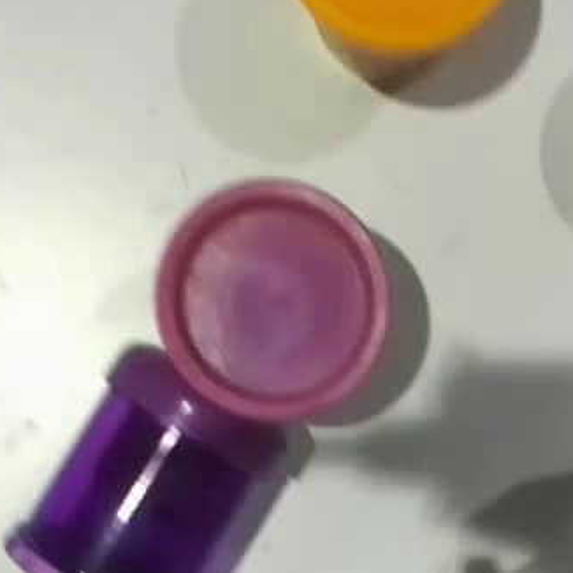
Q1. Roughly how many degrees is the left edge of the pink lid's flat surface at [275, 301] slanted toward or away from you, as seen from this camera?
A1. 3° away from me

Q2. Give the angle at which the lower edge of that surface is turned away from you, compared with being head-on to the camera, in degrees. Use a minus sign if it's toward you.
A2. -2

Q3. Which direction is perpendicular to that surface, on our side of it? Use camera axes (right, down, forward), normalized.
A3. x=-0.04, y=-0.05, z=-1.00

